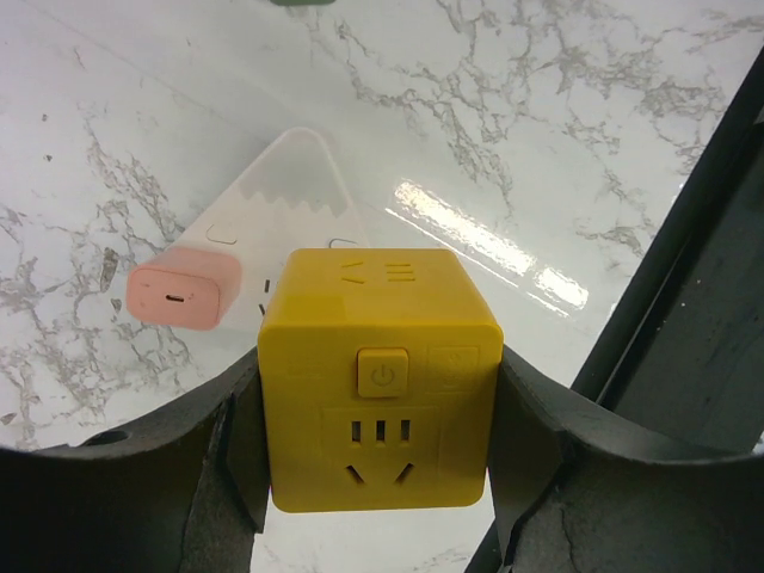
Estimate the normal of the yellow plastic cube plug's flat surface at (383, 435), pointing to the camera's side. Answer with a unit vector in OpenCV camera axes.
(0.05, 0.30, -0.95)
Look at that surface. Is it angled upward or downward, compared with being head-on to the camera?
Downward
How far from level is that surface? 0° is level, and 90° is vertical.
14 degrees
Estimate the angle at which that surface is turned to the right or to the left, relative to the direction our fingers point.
To the right by 5 degrees
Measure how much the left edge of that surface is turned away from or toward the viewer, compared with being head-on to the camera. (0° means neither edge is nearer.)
Toward the viewer by 4 degrees
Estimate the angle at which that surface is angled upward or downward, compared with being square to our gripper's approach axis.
Upward by 33 degrees
